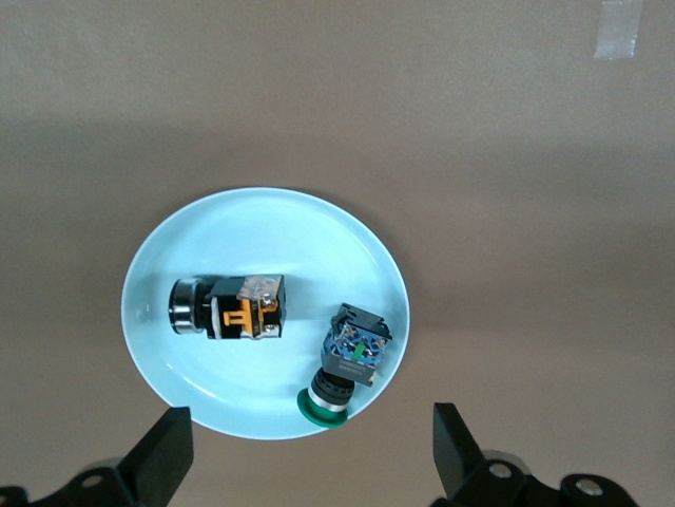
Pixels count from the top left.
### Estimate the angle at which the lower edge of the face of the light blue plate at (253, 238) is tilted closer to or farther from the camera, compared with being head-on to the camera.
18° farther.

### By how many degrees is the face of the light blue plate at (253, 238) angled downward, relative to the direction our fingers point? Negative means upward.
15

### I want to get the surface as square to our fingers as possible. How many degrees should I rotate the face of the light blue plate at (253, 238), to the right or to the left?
Turn it 3° left.

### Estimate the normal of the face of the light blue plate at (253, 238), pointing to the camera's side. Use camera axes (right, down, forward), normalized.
(0.05, 0.33, -0.94)

